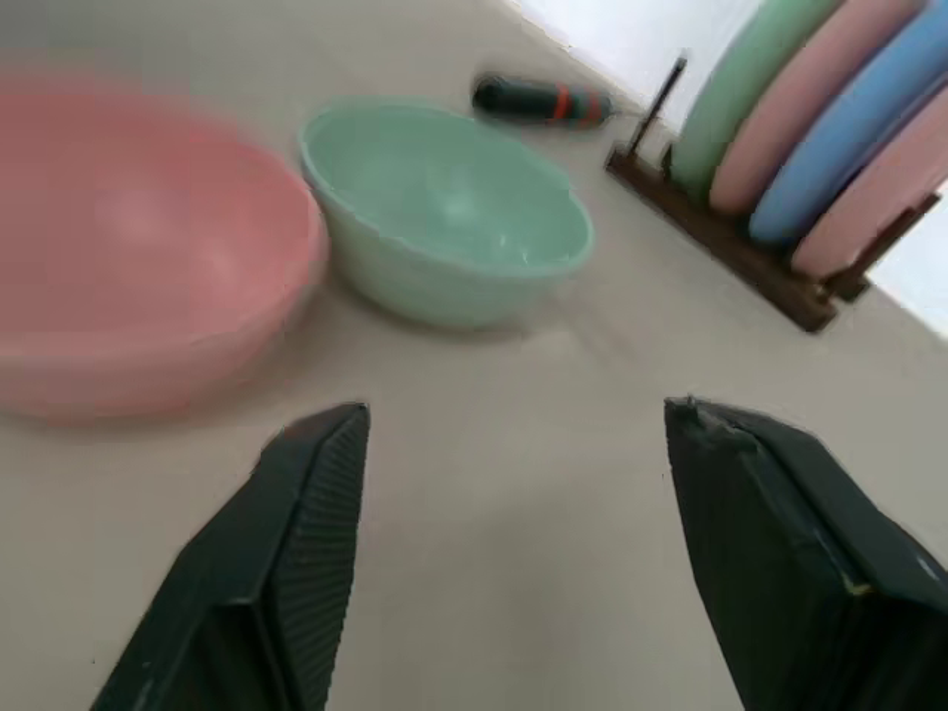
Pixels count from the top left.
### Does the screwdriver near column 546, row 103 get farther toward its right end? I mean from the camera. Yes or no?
yes

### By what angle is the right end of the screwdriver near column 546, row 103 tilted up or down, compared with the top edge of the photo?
down by 8 degrees

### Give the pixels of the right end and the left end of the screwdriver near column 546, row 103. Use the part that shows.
column 620, row 113 and column 472, row 93

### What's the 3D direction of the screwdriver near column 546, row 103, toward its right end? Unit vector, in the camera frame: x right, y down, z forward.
x=0.80, y=-0.15, z=0.58

